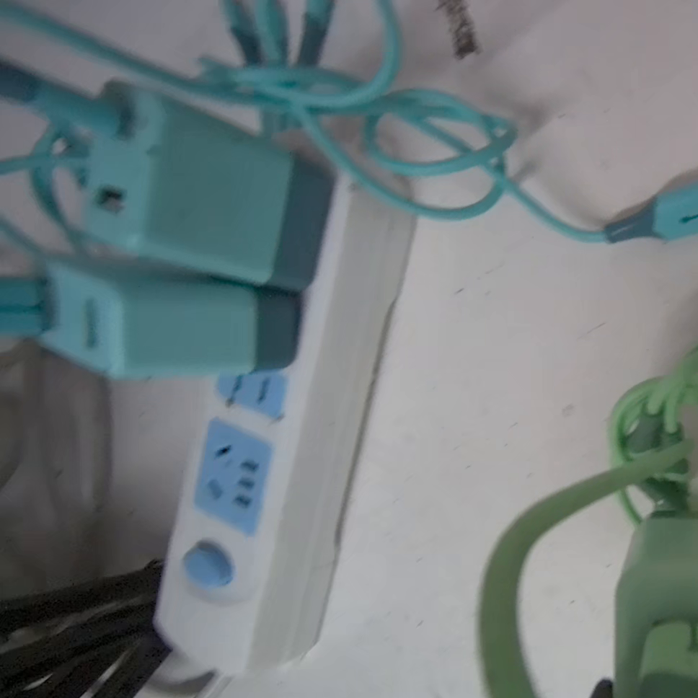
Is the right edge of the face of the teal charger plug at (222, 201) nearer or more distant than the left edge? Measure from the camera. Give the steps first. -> Normal (right, down, forward): [0.59, 0.08, -0.81]
Result: more distant
